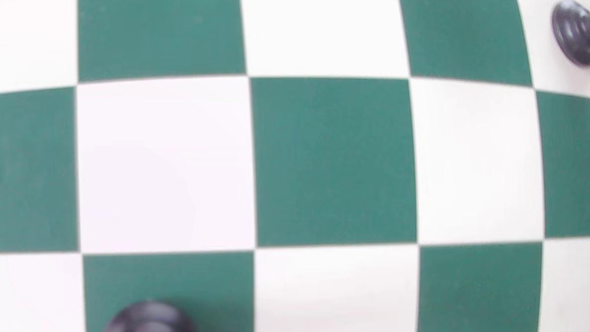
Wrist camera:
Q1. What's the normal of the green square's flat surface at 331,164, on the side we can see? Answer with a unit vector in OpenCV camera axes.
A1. x=0.12, y=-0.06, z=-0.99

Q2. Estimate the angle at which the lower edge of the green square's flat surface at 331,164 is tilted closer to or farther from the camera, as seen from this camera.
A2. 4 degrees closer

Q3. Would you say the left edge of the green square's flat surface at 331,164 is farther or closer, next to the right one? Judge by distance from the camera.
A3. Closer

